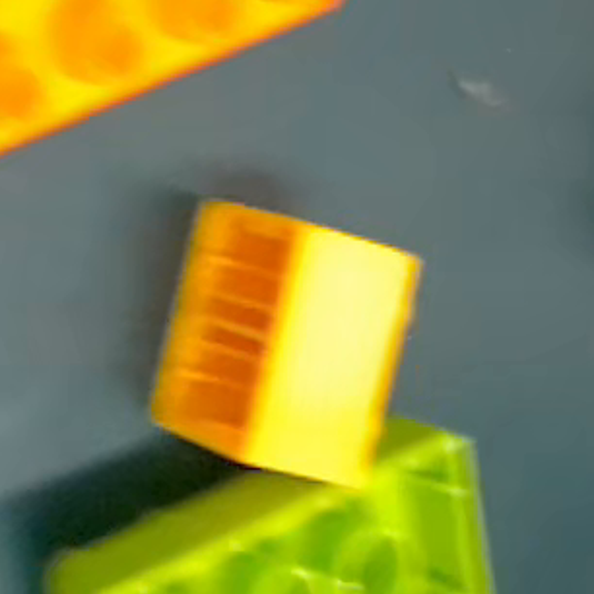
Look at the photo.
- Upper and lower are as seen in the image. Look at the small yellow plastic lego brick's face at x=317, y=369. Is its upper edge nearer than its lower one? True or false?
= True.
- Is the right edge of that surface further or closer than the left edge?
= Further.
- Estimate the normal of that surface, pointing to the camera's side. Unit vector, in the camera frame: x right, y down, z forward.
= x=0.70, y=0.27, z=-0.66
